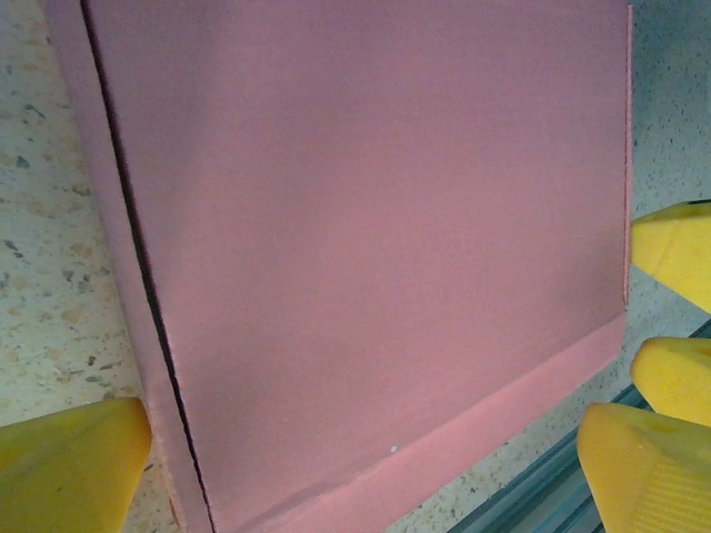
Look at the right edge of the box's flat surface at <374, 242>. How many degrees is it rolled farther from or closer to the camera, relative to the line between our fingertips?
35 deg farther
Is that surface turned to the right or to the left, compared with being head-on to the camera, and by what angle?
36 deg right
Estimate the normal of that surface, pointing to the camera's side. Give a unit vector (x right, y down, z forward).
(0.55, 0.11, -0.83)
